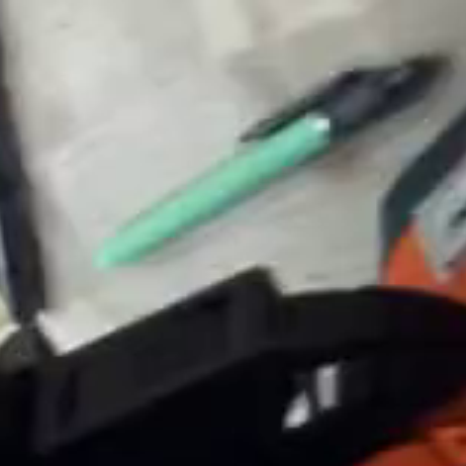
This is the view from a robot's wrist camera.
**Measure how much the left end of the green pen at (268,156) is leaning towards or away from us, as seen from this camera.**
43 degrees away from us

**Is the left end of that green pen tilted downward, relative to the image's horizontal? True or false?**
true

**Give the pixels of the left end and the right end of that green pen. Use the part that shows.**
(97,264) and (440,48)

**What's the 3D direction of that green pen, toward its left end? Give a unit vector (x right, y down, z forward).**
[-0.61, 0.36, 0.71]

